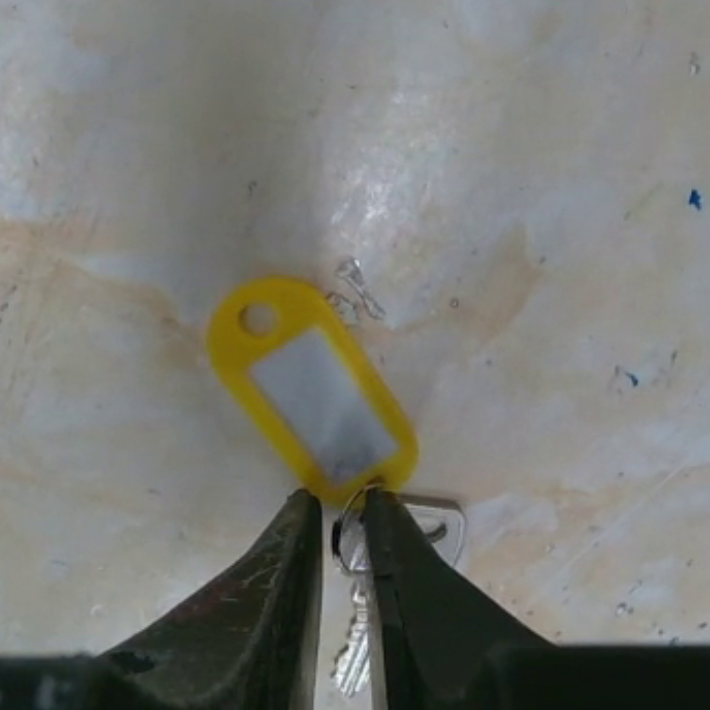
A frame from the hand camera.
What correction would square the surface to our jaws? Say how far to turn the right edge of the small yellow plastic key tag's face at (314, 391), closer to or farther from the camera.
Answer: Turn it 10 deg closer to the camera.
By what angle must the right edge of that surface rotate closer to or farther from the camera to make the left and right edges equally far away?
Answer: Turn it 9 deg closer to the camera.
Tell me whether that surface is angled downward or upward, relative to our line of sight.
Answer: Down.
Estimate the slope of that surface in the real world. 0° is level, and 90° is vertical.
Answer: 0 deg.
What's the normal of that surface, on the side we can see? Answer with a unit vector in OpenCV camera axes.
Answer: x=0.18, y=0.44, z=-0.88
